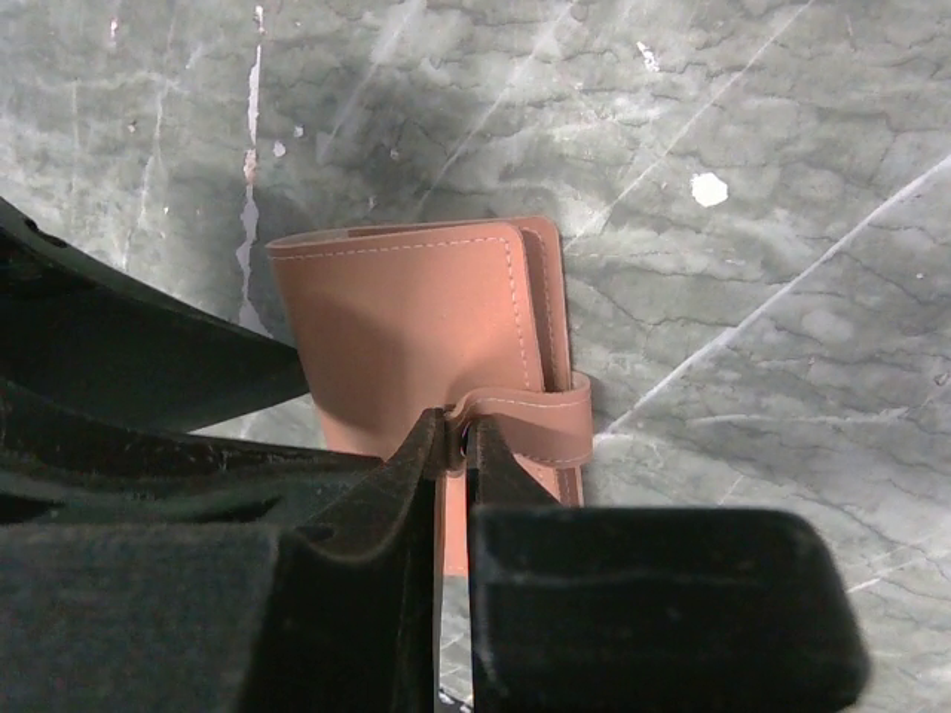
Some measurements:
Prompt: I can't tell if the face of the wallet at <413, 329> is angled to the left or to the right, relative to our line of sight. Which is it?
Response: To the left

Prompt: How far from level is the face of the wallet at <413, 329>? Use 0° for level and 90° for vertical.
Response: 3 deg

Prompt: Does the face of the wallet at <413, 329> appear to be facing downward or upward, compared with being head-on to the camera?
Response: Downward

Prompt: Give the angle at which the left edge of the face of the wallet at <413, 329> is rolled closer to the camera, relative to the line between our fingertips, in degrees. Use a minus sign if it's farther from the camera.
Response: -18

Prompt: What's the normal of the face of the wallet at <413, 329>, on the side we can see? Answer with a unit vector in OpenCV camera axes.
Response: [-0.32, 0.43, -0.84]

